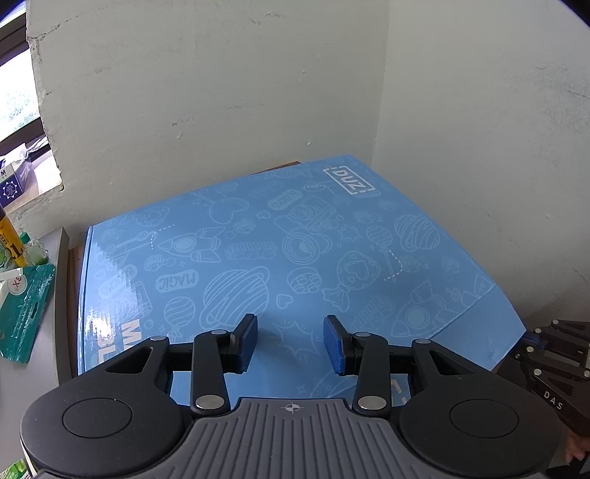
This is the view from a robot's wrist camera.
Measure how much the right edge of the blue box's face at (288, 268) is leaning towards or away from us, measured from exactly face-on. 0 degrees
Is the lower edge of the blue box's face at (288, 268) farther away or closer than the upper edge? Closer
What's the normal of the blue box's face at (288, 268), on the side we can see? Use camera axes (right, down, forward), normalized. [0.01, -0.75, -0.67]
